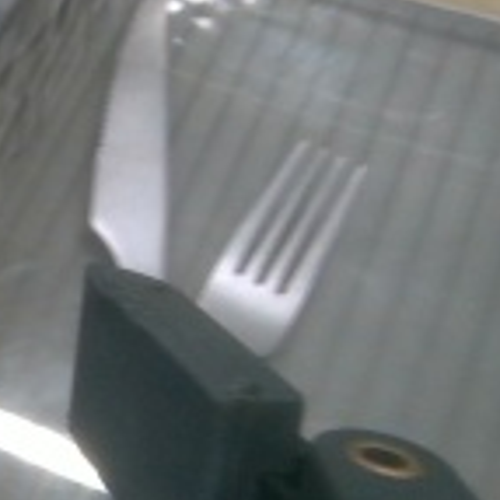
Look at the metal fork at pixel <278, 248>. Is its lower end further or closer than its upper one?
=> Closer
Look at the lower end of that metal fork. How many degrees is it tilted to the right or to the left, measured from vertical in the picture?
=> To the left by 30°
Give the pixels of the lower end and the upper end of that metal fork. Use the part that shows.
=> <226, 338> and <334, 152>
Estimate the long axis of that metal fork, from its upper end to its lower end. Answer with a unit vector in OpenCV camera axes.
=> x=-0.39, y=0.75, z=-0.54
